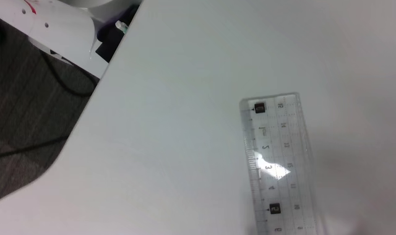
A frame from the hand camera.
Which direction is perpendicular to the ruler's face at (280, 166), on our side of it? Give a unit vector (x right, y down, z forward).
[-0.17, 0.06, -0.98]

